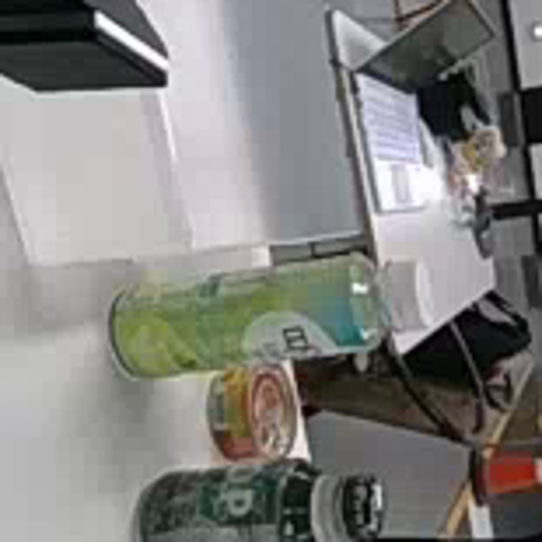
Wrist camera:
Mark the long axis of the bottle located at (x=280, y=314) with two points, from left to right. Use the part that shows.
(x=111, y=339) and (x=430, y=291)
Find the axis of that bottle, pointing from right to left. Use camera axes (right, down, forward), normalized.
[-0.92, 0.16, 0.35]
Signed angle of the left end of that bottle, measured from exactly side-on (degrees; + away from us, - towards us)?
21
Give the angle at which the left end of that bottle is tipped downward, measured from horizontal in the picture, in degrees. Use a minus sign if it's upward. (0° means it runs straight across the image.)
9
